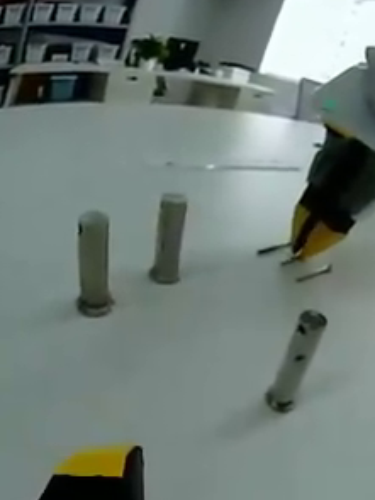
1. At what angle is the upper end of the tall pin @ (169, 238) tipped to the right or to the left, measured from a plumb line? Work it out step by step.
Ends: upper (175, 193); lower (165, 284)
Axis, lower to upper (right, down, forward): x=0.11, y=-0.87, z=-0.48
Up: x=0.13, y=-0.86, z=-0.50
Result: left by 1 degree
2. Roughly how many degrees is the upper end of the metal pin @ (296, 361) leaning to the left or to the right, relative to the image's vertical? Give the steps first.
Ends: upper (316, 311); lower (276, 410)
Result: right by 22 degrees
